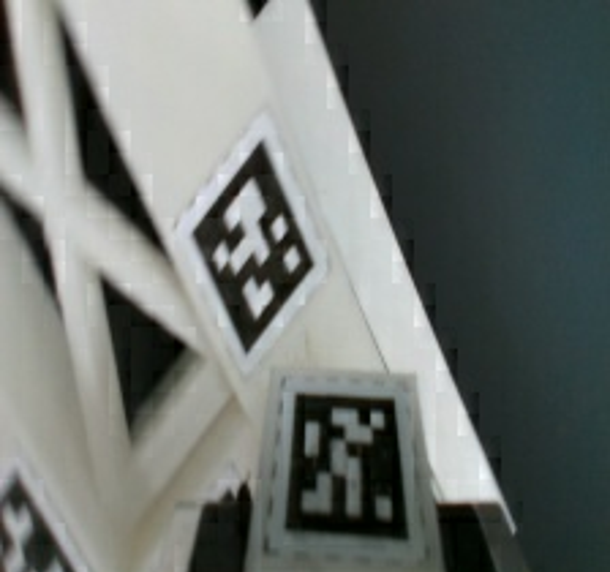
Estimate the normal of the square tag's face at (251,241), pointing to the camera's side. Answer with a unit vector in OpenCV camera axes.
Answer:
[0.07, 0.22, -0.97]
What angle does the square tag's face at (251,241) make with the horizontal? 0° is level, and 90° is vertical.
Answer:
3°.
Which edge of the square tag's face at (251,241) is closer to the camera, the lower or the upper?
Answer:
Upper.
